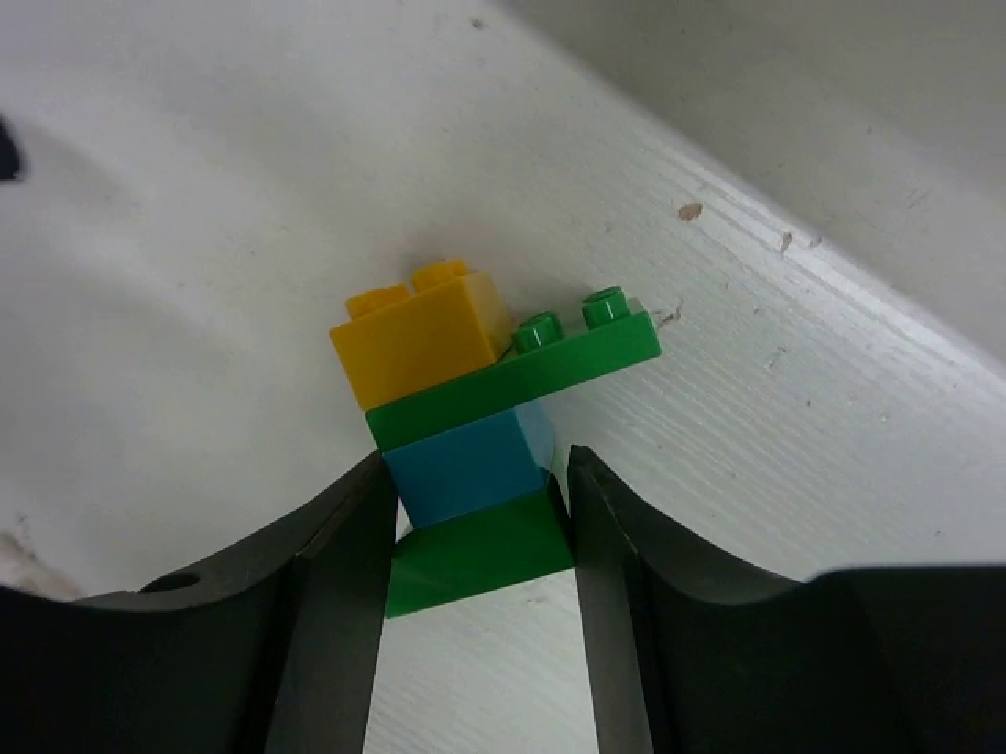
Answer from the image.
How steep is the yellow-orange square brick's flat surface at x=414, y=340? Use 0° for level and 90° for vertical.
3°

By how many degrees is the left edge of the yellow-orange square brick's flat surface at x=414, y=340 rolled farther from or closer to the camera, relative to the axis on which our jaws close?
6° farther

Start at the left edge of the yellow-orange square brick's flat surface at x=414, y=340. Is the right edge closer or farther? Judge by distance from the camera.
Closer

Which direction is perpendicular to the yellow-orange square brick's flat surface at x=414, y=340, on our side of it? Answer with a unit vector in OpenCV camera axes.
(-0.11, 0.15, -0.98)

